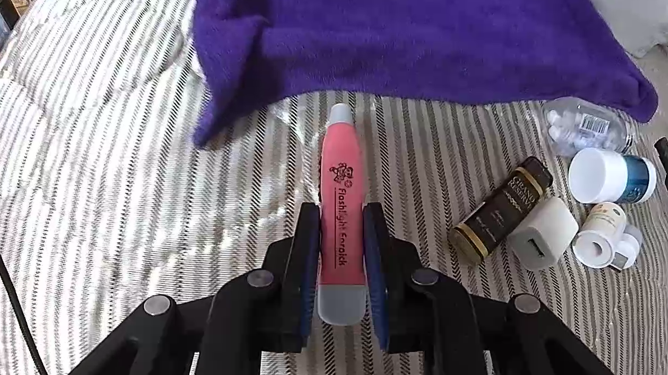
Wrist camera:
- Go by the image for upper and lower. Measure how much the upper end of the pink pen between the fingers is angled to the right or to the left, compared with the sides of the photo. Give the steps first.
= Ends: upper (x=339, y=103); lower (x=345, y=325)
Result: 1 degree left
